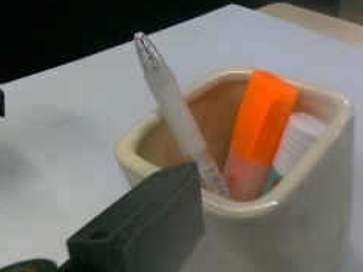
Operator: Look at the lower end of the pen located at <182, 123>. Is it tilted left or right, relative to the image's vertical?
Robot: Right
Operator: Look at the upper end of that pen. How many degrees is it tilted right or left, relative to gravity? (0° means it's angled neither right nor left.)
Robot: 7 deg left
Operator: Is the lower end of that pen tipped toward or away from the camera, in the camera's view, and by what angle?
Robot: 0 deg
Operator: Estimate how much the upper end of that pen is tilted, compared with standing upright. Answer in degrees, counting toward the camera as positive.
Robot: -33
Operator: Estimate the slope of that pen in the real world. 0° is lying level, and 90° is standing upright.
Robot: 56 deg
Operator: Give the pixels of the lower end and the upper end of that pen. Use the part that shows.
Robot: <223, 202> and <136, 34>
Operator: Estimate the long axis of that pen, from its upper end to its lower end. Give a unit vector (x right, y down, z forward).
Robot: [0.44, 0.90, 0.03]
